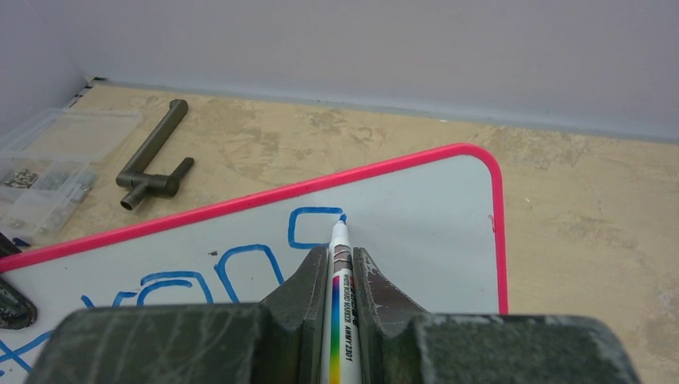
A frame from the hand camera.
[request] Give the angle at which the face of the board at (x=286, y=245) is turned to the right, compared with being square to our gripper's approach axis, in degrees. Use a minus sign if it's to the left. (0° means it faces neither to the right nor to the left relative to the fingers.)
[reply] 10
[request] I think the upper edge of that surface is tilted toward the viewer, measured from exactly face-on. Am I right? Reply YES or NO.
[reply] YES
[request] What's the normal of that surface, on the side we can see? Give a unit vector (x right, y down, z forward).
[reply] (0.14, 0.25, -0.96)
